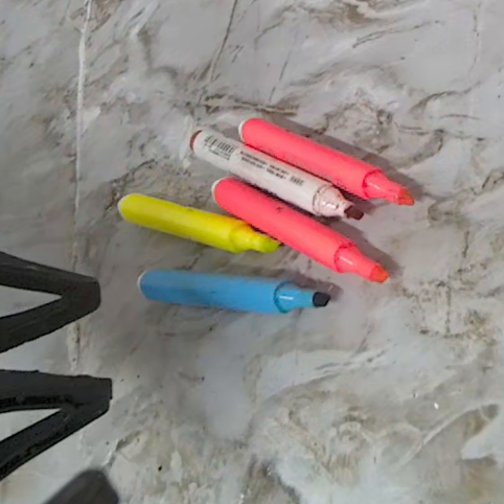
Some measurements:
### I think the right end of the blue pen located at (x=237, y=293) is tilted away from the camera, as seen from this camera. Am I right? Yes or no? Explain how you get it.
Ends: right (x=329, y=302); left (x=138, y=284)
Axis, left to right (right, down, forward): (0.74, 0.06, -0.67)
Result: no

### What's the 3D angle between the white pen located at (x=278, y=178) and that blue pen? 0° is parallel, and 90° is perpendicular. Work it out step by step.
Ends: right (x=361, y=216); left (x=190, y=138)
Axis, left to right (right, down, forward): (0.61, 0.34, -0.71)
Other ends: right (x=329, y=302); left (x=138, y=284)
Other axis, left to right: (0.74, 0.06, -0.67)
Result: 18°

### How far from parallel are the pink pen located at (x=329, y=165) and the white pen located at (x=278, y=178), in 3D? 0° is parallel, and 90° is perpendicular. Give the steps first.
Ends: right (x=413, y=202); left (x=241, y=126)
Axis, left to right (right, down, forward): (0.61, 0.36, -0.71)
Other ends: right (x=361, y=216); left (x=190, y=138)
Other axis, left to right: (0.61, 0.34, -0.71)
Result: 1°

